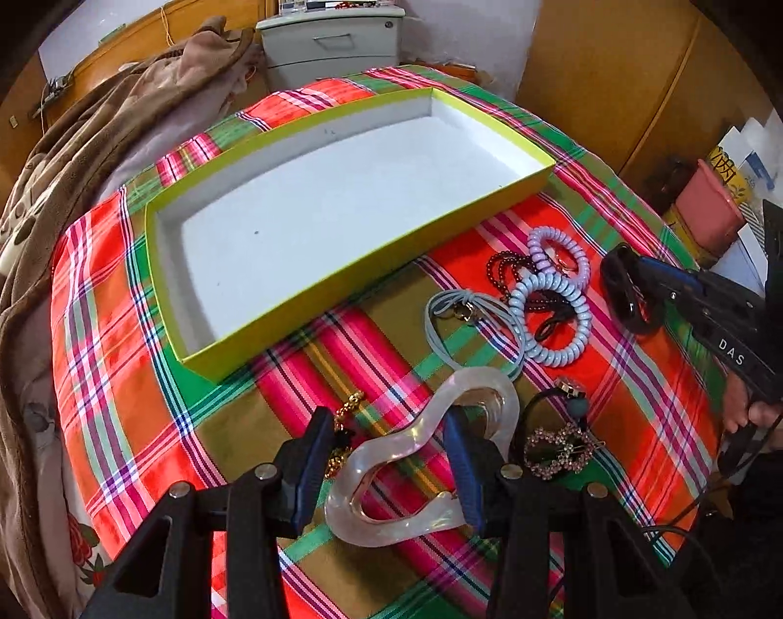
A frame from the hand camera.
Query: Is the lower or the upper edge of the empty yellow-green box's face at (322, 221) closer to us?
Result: The lower edge
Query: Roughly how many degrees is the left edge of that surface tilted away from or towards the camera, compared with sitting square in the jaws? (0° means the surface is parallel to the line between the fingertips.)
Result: Towards the camera by 1 degree
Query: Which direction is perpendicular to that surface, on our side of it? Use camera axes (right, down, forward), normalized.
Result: x=0.05, y=-0.46, z=-0.89
